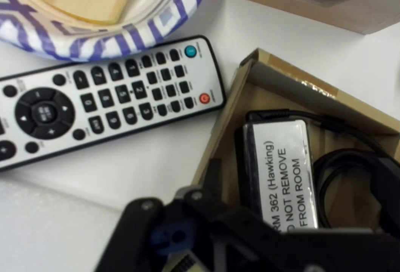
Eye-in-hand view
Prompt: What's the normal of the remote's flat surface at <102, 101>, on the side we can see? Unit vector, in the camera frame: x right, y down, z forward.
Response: x=0.13, y=0.04, z=-0.99

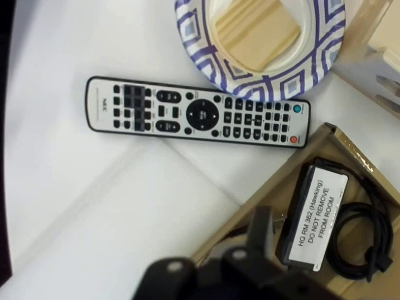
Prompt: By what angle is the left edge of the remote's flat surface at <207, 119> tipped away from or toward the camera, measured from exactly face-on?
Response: Away by 2°.

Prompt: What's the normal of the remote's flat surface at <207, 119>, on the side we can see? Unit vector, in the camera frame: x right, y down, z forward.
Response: x=-0.05, y=0.16, z=-0.99

